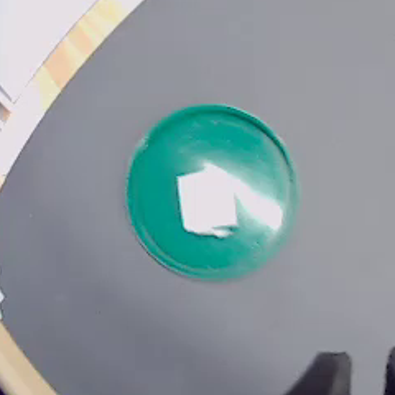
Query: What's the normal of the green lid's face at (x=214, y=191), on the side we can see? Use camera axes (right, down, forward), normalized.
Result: (-0.18, -0.21, -0.96)
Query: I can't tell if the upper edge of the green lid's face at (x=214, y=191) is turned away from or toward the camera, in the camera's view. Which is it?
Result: away
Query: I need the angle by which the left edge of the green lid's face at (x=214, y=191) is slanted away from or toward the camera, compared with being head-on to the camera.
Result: away by 8°
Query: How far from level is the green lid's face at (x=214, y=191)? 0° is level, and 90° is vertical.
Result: 1°
